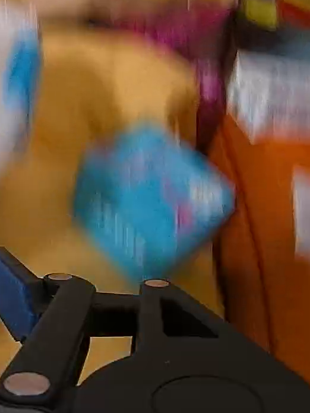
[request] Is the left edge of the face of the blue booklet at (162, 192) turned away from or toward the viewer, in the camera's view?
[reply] toward the viewer
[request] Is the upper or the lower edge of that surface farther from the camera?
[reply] the upper edge
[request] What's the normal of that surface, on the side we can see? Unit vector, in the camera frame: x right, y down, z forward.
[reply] [0.28, -0.65, -0.71]
